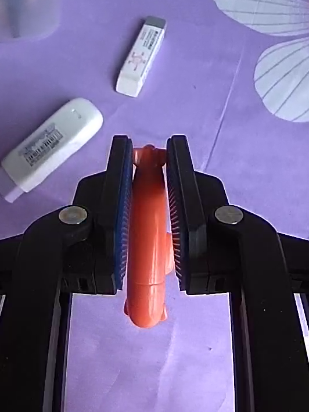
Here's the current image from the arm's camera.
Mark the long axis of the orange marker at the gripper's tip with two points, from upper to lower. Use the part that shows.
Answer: (149, 144) and (148, 328)
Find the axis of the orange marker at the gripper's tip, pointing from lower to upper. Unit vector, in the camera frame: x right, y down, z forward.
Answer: x=0.00, y=-0.98, z=-0.19
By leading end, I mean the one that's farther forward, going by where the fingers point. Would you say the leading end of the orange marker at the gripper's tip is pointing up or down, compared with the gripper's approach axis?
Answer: Up.
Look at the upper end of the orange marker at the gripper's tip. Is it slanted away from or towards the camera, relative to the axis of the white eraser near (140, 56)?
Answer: Towards.
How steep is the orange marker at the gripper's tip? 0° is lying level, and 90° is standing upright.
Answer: 24 degrees.
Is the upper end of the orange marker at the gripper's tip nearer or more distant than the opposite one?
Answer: Nearer.
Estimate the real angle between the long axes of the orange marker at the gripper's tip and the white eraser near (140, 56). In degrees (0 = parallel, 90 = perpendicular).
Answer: 28 degrees.
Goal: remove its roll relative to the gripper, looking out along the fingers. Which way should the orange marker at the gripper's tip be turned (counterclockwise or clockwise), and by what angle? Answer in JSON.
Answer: {"turn": "none", "degrees": 0}
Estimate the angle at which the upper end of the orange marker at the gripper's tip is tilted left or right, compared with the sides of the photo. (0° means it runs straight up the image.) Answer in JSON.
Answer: {"direction": "none", "degrees": 0}
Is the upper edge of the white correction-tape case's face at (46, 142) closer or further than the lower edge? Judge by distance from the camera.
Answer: Further.
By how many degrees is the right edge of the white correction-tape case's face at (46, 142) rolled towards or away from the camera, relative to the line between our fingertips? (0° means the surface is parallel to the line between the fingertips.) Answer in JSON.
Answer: {"direction": "towards", "degrees": 2}
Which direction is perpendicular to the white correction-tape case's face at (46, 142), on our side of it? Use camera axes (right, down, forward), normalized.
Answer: x=-0.02, y=-0.13, z=-0.99
